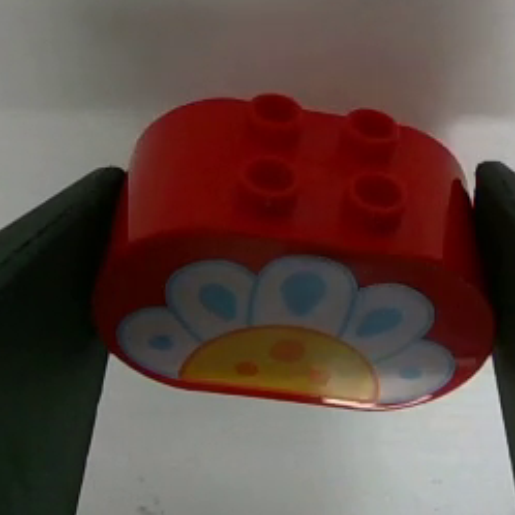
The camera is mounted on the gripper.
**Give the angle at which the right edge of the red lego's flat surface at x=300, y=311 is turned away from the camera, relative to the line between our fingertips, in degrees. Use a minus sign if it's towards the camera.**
1

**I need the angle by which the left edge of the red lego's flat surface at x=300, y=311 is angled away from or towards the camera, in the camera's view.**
1 degree away

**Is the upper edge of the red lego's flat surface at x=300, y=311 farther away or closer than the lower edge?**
Closer

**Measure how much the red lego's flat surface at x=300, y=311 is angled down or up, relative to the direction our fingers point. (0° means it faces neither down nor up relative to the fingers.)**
15 degrees up

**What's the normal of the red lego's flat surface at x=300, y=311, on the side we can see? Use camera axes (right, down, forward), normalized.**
(-0.05, 0.73, -0.68)

